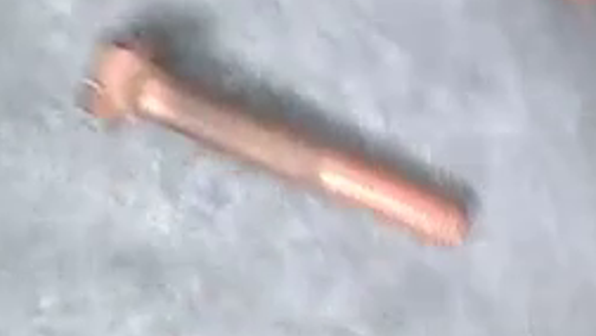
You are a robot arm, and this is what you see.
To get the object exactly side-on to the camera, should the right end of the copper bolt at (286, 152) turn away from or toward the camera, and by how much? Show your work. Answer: Ends: right (468, 228); left (92, 72)
Axis, left to right (right, down, forward): (0.92, 0.37, 0.13)
Result: turn it 7° toward the camera
